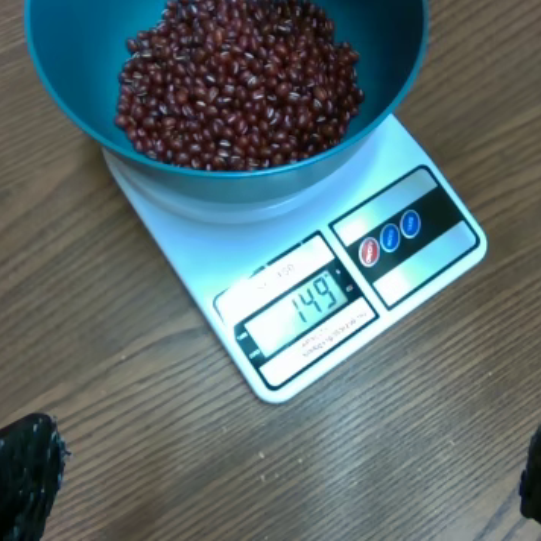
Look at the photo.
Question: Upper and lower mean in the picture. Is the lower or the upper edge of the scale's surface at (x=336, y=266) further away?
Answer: upper

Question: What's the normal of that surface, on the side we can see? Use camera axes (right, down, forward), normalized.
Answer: (0.05, -0.21, -0.98)

